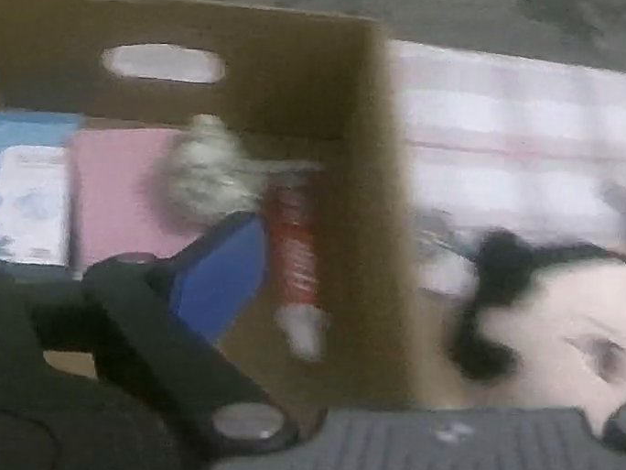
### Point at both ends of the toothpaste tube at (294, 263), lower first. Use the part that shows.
(307, 363) and (283, 163)

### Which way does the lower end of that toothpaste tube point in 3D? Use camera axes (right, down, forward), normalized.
[0.10, 0.85, -0.51]

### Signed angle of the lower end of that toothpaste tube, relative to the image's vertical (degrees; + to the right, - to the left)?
7

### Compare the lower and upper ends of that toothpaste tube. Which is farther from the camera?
upper

